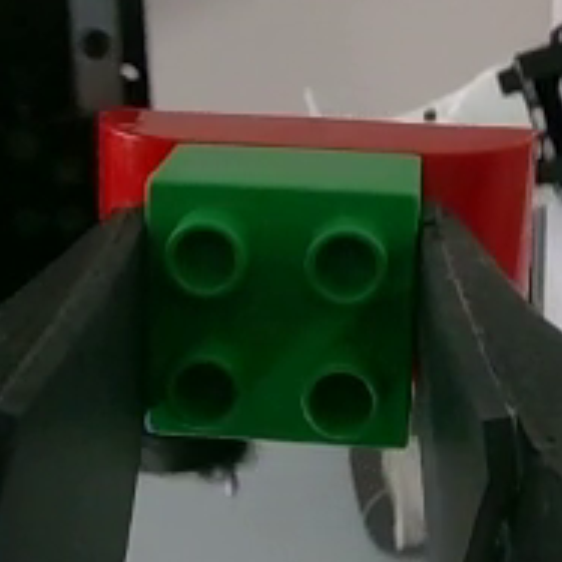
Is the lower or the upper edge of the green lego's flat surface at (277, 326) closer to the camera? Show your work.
Normal (right, down, forward): x=-0.10, y=0.34, z=-0.93
Result: Upper

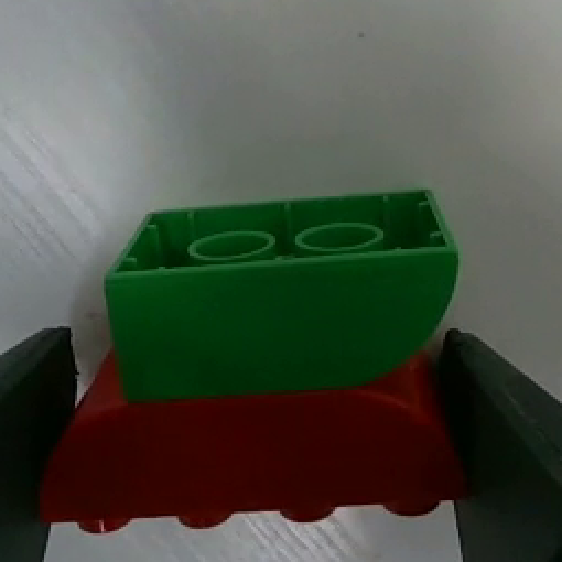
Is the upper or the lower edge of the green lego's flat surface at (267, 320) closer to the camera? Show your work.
Normal (right, down, forward): x=-0.03, y=0.34, z=-0.94
Result: Upper

